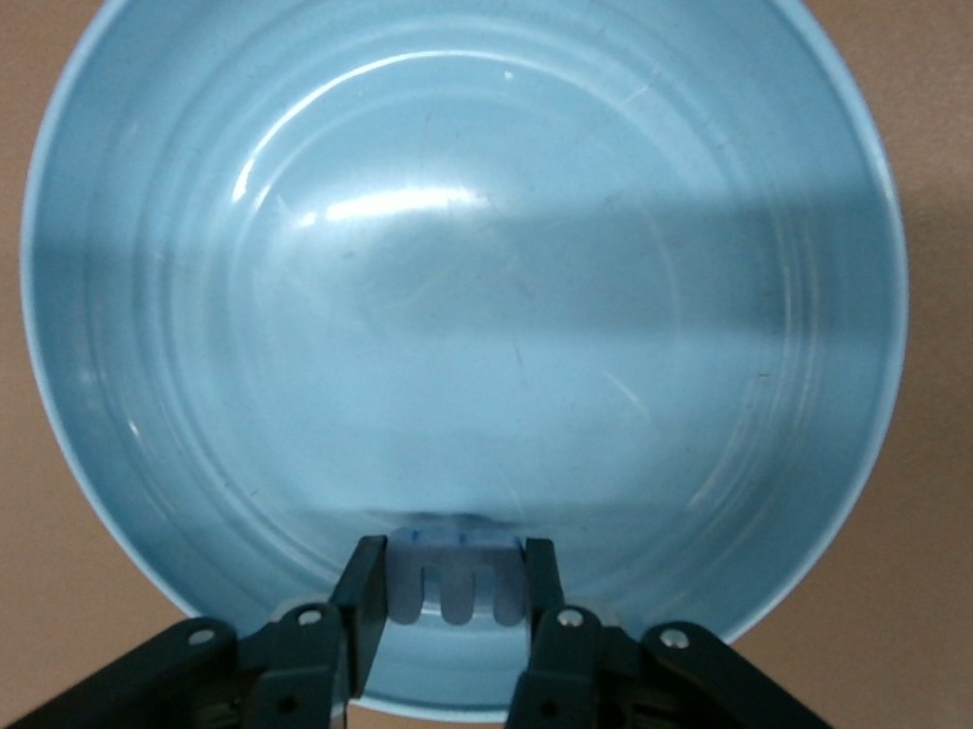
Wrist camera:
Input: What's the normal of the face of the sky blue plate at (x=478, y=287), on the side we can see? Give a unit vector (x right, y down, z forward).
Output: (-0.11, 0.25, -0.96)
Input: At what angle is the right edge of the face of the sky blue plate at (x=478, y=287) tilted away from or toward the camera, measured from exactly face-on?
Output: 7° toward the camera
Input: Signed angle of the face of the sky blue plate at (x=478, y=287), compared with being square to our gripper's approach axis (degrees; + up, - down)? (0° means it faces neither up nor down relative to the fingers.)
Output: -10
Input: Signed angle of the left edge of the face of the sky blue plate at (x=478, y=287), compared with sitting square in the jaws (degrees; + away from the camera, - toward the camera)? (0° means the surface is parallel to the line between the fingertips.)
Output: 6
